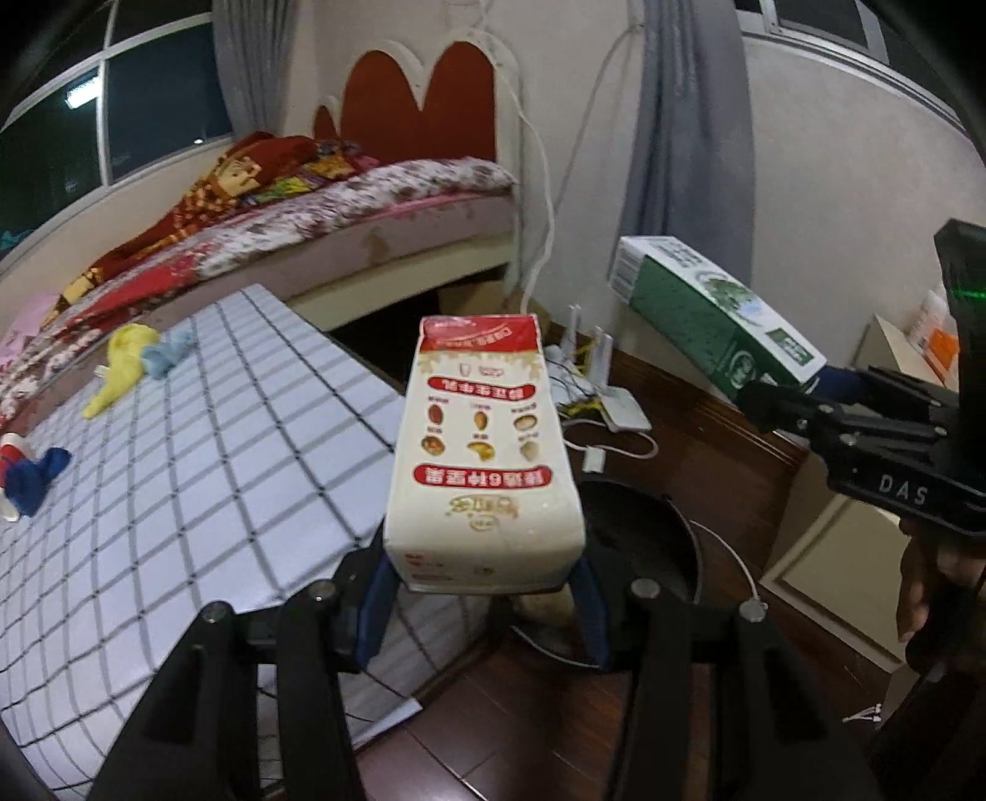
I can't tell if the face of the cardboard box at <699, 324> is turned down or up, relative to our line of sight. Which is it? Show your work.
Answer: Normal (right, down, forward): [-0.88, 0.32, -0.36]
Result: Down.
